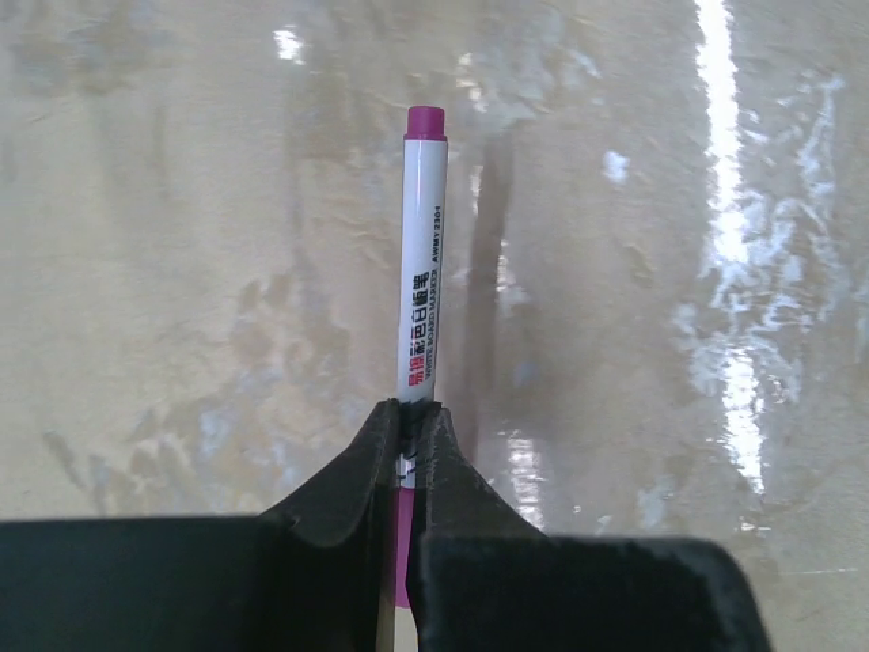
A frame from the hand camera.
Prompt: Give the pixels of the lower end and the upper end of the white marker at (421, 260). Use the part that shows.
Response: (413, 405) and (429, 106)

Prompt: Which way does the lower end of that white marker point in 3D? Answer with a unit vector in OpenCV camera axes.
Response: x=-0.06, y=0.97, z=0.24

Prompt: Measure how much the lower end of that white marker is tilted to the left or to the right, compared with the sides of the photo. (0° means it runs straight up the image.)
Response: left by 3°

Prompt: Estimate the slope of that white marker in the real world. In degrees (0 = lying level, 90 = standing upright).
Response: 3°

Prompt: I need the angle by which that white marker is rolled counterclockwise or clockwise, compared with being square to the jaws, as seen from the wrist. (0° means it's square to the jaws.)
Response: CW by 4°

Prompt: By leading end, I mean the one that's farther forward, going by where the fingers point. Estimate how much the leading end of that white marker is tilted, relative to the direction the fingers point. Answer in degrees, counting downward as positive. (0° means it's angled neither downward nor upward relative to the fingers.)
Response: -56

